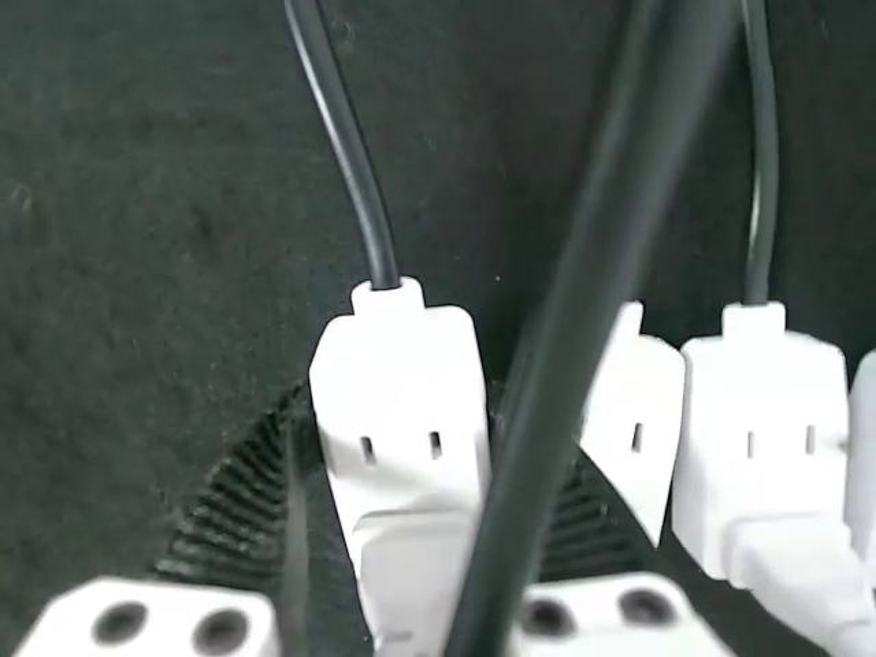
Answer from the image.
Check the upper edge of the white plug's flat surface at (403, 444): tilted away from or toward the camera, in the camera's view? toward
